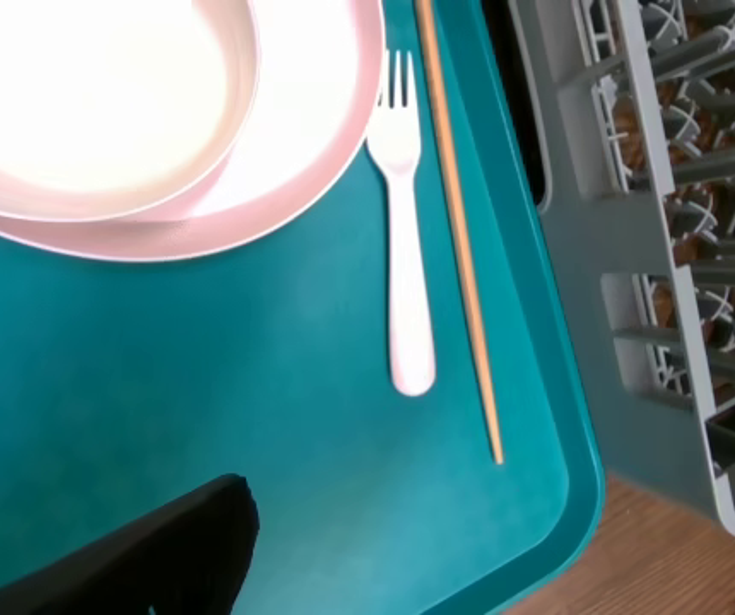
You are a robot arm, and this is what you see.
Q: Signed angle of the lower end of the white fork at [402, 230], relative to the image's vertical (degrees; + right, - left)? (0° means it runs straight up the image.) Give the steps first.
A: Ends: lower [414, 395]; upper [390, 51]
Result: 4
